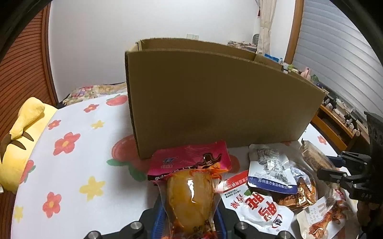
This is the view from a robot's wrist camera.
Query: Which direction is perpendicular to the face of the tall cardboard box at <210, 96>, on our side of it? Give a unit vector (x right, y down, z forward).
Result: (0.26, 0.60, -0.76)
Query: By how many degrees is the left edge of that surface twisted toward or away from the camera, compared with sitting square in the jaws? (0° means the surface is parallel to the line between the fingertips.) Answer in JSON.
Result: {"direction": "toward", "degrees": 15}
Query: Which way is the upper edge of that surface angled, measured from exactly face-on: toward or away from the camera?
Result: Toward
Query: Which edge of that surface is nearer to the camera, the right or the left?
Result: Left
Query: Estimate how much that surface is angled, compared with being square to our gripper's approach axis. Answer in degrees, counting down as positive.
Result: 38
